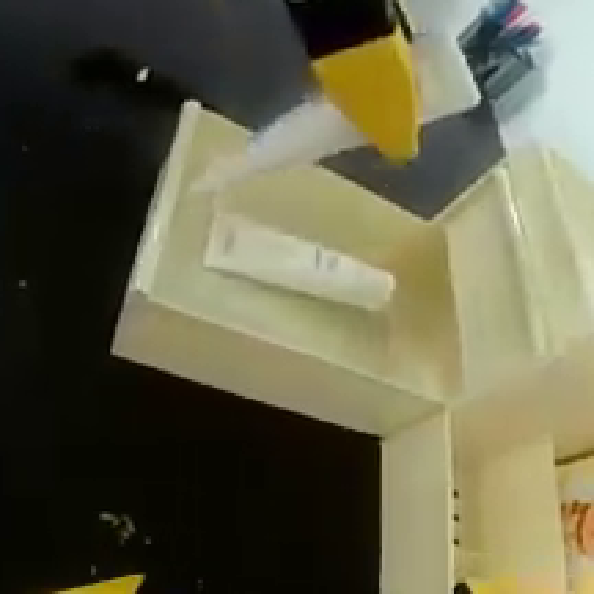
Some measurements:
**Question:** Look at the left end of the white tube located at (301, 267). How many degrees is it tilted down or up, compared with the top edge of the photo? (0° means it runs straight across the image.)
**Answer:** 18° up

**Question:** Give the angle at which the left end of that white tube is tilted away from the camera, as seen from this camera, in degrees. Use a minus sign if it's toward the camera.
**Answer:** -12

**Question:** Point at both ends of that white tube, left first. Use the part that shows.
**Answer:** (209, 238) and (393, 296)

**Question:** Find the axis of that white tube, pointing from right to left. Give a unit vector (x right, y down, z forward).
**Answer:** (-0.94, -0.29, -0.20)

